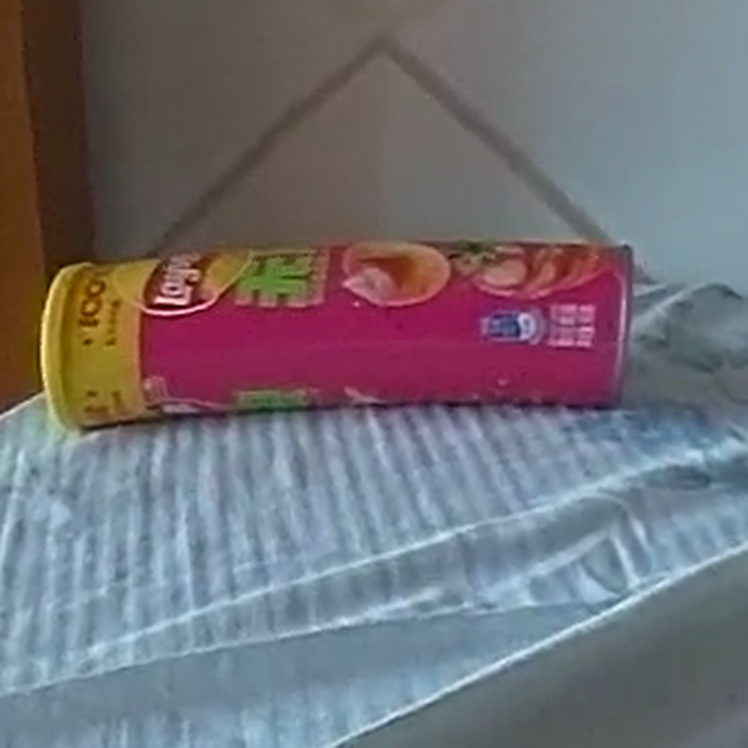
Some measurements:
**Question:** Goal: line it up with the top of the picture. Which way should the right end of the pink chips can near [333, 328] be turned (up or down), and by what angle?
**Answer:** turn it down by 3 degrees

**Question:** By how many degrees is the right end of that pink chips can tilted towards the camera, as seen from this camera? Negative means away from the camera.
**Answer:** 7

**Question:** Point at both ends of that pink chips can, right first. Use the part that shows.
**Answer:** [631, 329] and [36, 358]

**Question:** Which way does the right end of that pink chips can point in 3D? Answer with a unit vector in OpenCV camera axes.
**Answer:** [1.00, 0.00, -0.08]

